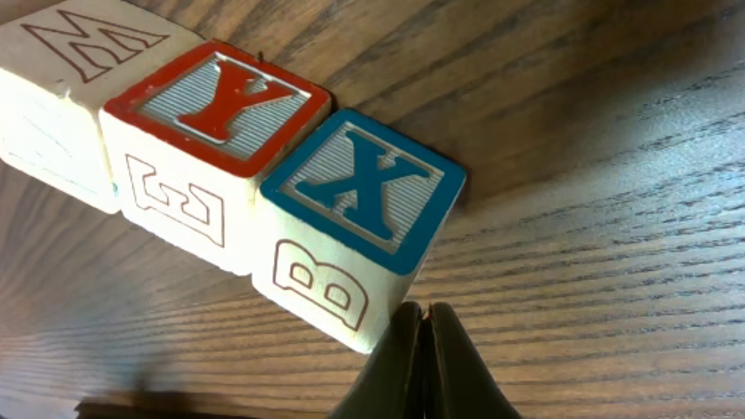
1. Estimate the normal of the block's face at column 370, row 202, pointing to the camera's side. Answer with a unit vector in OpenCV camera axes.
x=0.21, y=-0.59, z=-0.78
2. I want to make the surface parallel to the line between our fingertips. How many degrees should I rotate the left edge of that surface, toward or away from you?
turn it away from me by 17 degrees
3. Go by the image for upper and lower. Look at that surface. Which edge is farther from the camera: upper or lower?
upper
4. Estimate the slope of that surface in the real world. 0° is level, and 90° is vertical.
89 degrees
